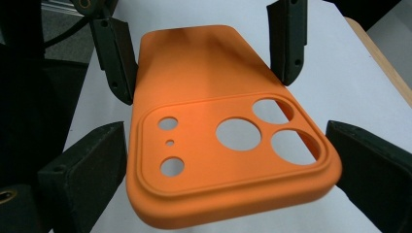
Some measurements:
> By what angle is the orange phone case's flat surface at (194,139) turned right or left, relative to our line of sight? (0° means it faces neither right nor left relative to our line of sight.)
left by 4°
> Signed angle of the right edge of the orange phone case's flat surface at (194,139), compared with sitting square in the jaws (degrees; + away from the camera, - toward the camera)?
-1
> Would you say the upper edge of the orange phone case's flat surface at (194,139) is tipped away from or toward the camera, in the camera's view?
away
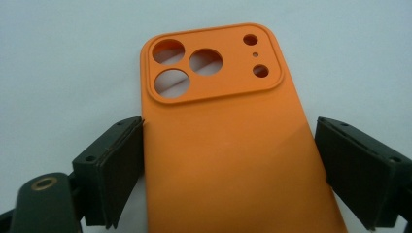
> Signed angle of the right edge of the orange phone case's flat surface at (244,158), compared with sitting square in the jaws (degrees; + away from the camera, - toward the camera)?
2
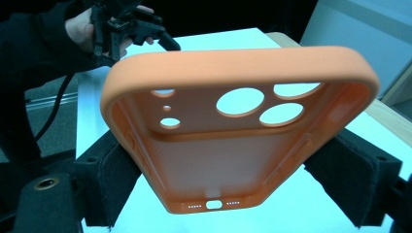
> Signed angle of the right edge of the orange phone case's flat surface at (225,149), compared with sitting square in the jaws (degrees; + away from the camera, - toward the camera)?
4
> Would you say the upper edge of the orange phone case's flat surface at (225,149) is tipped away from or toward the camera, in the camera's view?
toward
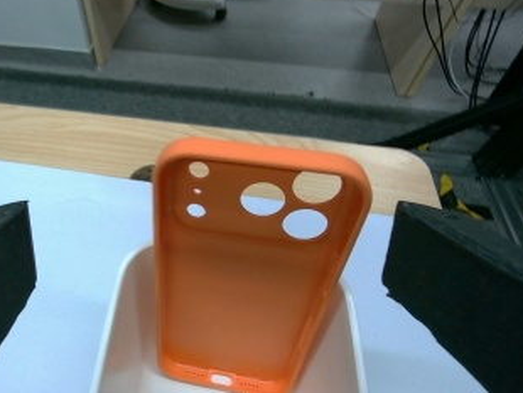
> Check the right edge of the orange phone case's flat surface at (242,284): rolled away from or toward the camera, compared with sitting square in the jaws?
toward
